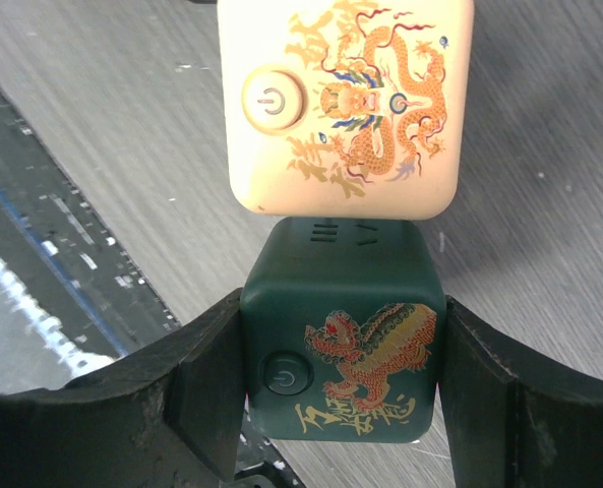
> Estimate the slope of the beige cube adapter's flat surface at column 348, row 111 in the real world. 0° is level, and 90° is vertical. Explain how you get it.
Normal (right, down, forward): x=-0.14, y=0.33, z=-0.94
Up: x=-0.43, y=0.35, z=-0.83
Result: 18°
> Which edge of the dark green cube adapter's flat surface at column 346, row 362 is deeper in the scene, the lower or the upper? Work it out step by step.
Normal (right, down, forward): x=-0.15, y=0.34, z=-0.93
Result: the lower edge
